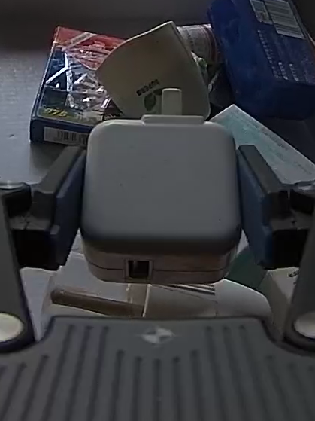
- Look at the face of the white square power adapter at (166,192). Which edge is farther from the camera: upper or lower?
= The upper edge
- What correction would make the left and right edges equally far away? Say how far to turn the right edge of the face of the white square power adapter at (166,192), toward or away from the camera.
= Turn it toward the camera by 1°
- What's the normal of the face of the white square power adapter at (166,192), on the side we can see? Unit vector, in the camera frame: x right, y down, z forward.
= [0.01, -0.39, -0.92]
